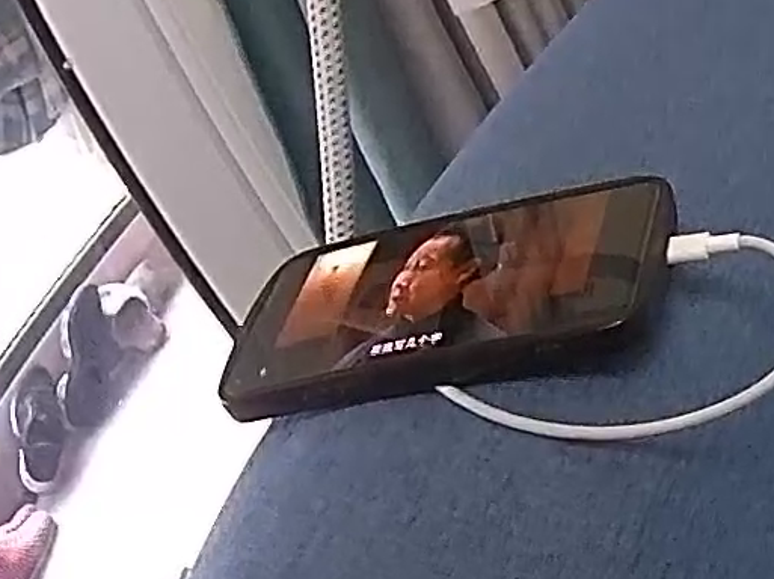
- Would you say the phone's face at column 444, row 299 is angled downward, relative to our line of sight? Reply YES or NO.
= NO
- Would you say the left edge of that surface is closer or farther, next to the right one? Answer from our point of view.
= farther
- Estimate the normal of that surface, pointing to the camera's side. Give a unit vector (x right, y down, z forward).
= (-0.44, -0.73, -0.52)
